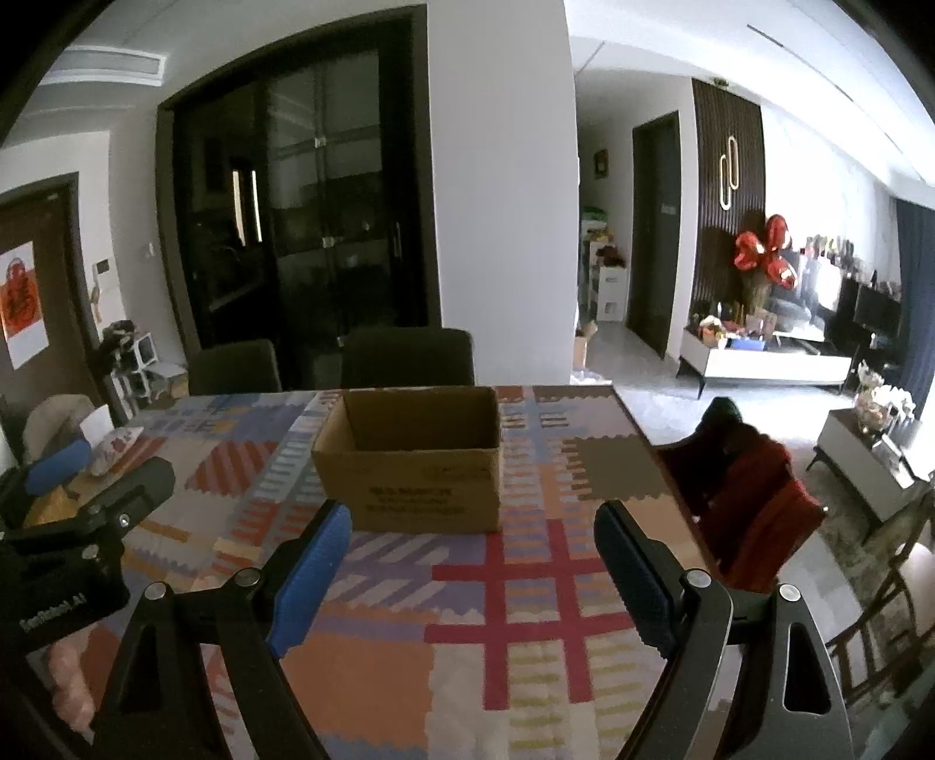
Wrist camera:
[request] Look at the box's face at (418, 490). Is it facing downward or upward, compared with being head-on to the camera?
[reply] Down
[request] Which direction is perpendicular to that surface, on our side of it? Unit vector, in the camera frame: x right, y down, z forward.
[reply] (-0.03, 0.47, -0.88)
